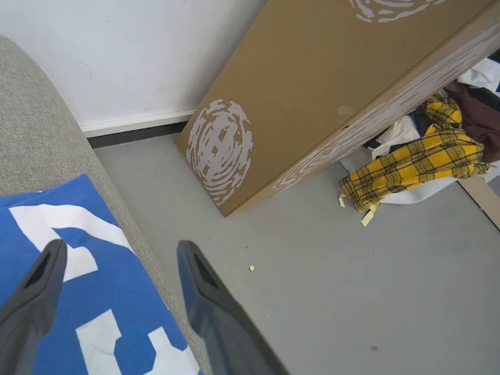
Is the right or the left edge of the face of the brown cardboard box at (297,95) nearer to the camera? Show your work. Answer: Normal (right, down, forward): x=-0.55, y=0.23, z=-0.80
Result: Right
